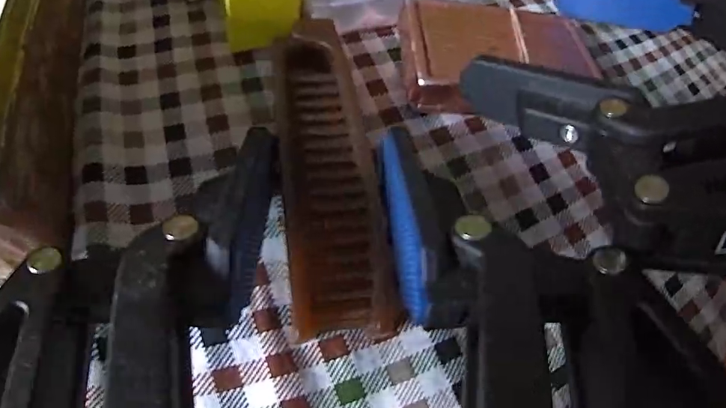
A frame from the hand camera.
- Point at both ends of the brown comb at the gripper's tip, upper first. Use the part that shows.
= (304, 20) and (356, 342)
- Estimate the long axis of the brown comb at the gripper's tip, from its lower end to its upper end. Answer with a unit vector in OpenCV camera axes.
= [-0.18, -0.93, 0.33]
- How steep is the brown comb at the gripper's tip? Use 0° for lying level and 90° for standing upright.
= 2 degrees.
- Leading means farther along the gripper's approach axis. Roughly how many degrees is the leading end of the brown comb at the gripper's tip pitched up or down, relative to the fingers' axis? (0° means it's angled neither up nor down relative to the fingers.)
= 32 degrees up.
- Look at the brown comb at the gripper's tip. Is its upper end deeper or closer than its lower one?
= Deeper.
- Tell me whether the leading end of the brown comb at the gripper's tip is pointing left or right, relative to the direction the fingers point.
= Left.
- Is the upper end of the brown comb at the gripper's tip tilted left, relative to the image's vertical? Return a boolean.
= True
